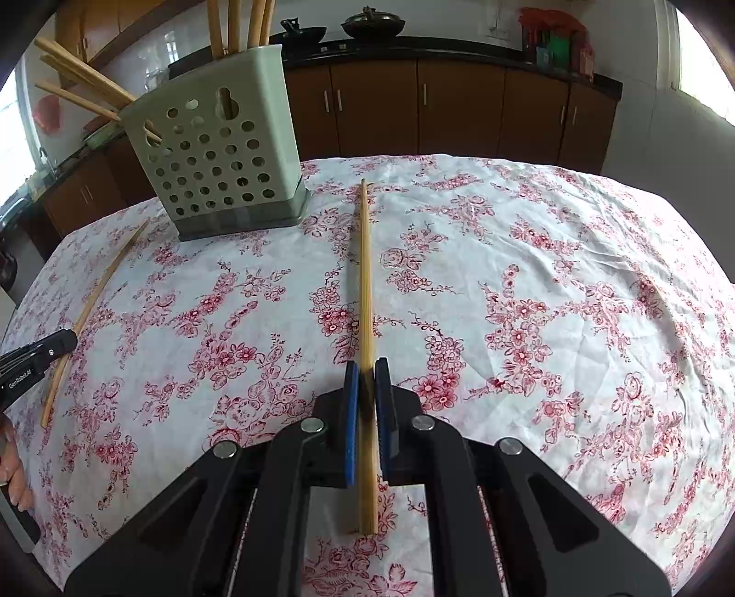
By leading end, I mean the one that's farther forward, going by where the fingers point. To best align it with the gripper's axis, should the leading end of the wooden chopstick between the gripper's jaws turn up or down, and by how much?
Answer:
turn it down by 35°
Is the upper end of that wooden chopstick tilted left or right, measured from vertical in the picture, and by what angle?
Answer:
left by 1°
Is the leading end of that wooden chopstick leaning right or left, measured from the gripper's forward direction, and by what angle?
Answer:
left by 1°
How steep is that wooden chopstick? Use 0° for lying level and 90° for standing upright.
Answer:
0°
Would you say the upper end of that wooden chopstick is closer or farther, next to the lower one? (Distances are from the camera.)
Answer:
farther
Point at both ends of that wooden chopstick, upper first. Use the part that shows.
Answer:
(364, 178) and (369, 534)
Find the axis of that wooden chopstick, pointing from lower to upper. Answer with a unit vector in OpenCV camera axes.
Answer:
(-0.01, -0.76, 0.65)
